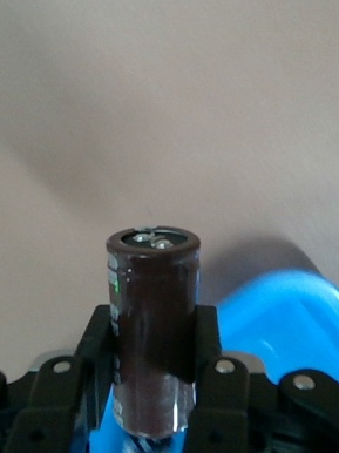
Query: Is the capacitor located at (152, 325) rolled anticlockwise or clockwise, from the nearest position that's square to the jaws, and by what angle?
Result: 3 degrees clockwise
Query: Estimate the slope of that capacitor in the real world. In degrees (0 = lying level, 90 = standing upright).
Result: 2 degrees
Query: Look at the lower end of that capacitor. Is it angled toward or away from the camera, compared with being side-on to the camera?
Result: away
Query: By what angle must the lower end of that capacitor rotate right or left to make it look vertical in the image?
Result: turn it 1 degree right
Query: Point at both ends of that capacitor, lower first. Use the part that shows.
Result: (150, 438) and (154, 226)
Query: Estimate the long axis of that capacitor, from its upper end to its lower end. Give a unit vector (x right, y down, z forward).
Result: [-0.02, 0.96, 0.28]
